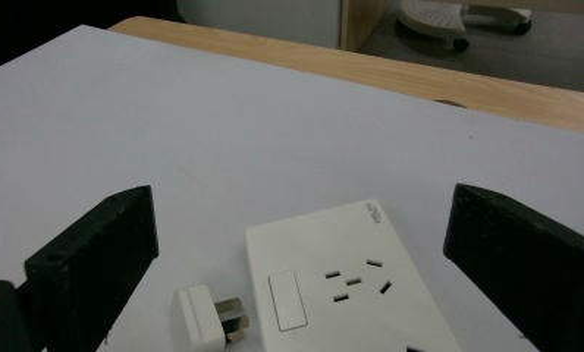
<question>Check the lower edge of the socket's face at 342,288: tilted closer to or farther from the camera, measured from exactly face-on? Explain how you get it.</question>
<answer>Normal (right, down, forward): x=-0.05, y=-0.67, z=-0.74
Result: closer to the camera</answer>
